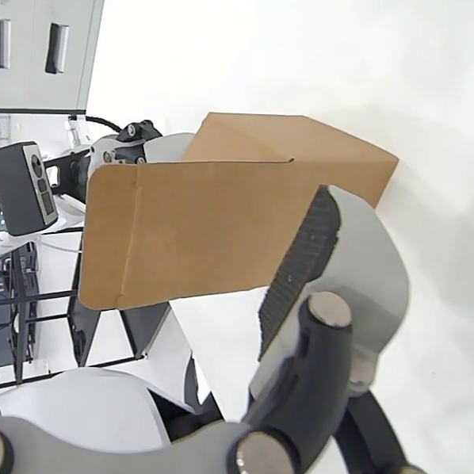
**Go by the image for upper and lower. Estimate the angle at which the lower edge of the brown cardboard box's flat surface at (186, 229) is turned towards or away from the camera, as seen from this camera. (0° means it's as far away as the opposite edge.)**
Away by 36°.

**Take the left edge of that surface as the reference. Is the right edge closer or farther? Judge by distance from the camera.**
Farther.

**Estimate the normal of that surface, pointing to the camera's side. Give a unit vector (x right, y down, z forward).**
x=0.49, y=0.55, z=-0.67

